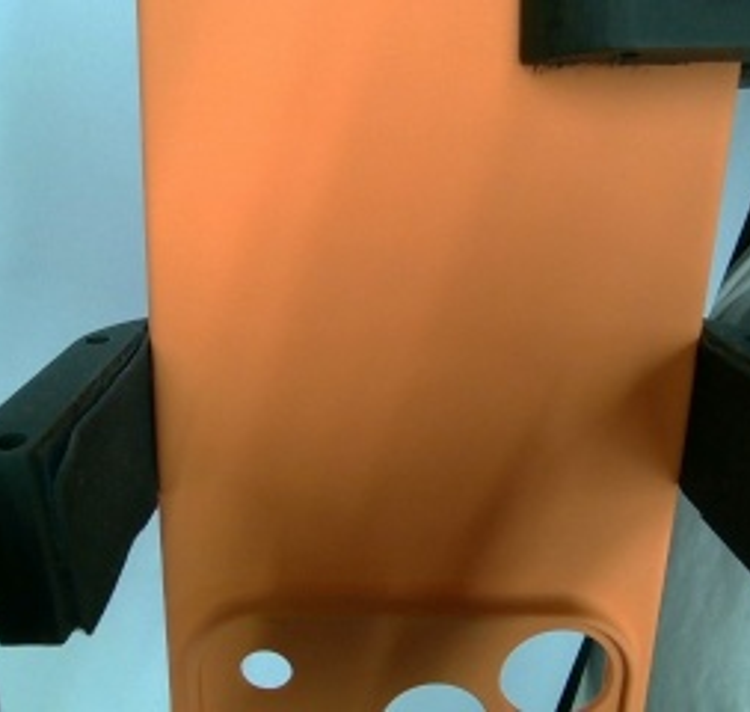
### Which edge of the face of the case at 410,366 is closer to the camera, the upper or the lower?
upper

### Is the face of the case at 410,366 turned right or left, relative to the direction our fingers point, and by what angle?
right by 1 degree

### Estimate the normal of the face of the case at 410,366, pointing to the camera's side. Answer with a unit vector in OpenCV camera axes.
[0.01, 0.24, -0.97]

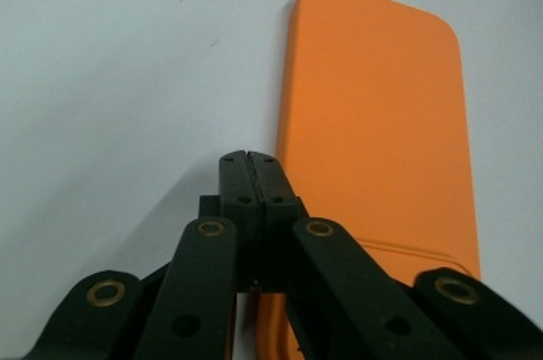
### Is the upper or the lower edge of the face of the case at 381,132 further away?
upper

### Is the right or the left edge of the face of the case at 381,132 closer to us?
left

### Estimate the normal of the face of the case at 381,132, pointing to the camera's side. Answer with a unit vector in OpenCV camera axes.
[0.32, -0.27, -0.91]

